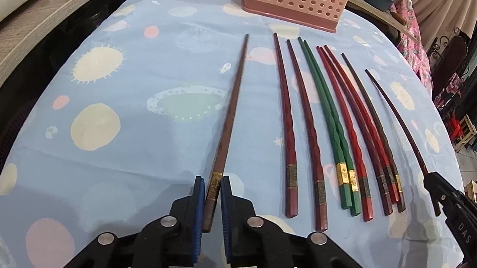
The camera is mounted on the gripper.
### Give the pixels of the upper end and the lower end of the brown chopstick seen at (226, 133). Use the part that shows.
(247, 34) and (202, 232)

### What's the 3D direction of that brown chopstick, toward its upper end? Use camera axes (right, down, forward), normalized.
[0.15, -0.81, 0.57]

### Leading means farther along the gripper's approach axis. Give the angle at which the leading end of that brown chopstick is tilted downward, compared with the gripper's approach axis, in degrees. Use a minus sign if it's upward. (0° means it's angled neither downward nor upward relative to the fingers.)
-39

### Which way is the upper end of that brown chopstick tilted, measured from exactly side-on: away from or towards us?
away

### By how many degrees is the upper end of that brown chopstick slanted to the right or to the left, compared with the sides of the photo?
13° right

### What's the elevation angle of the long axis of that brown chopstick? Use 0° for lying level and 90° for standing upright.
1°

